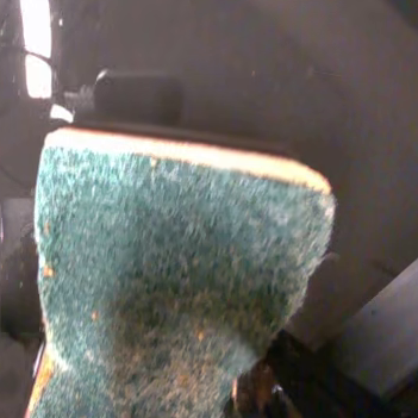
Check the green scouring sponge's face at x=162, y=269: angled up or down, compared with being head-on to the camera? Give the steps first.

Normal (right, down, forward): [0.13, 0.28, -0.95]
Result: Down.

